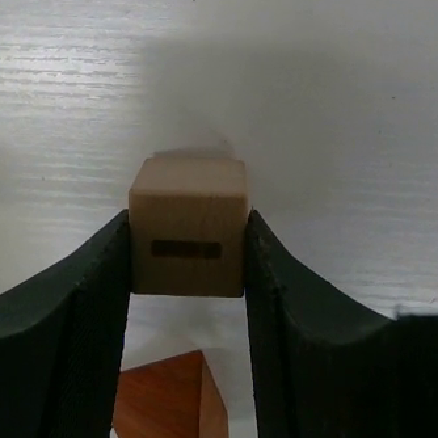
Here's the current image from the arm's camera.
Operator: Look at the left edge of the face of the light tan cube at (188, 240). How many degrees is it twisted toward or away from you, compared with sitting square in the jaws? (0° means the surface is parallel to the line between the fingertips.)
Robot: away by 4°
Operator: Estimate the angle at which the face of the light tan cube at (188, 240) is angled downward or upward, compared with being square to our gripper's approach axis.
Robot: up by 38°
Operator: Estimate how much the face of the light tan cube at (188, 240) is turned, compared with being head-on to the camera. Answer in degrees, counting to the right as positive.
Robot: -7
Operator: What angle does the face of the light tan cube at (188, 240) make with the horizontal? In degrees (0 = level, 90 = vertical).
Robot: 4°
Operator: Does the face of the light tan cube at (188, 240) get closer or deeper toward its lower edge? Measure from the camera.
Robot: deeper
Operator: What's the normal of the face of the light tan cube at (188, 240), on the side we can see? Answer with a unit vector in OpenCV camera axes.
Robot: x=-0.06, y=0.33, z=-0.94
